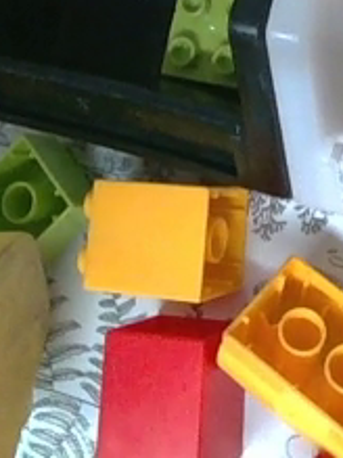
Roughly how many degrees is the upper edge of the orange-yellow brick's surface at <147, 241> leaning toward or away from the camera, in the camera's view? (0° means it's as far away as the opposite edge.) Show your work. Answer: Normal (right, down, forward): x=-0.45, y=0.05, z=-0.89
Result: Toward by 4°
